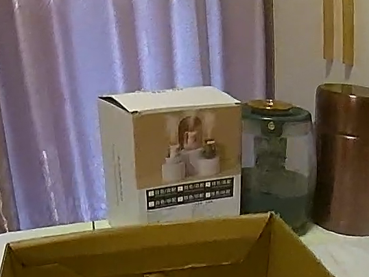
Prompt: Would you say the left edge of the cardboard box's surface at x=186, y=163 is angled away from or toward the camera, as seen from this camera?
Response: Toward

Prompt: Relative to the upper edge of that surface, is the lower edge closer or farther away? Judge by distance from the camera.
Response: Farther away

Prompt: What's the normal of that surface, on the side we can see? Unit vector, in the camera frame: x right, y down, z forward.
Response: x=0.40, y=0.21, z=-0.89

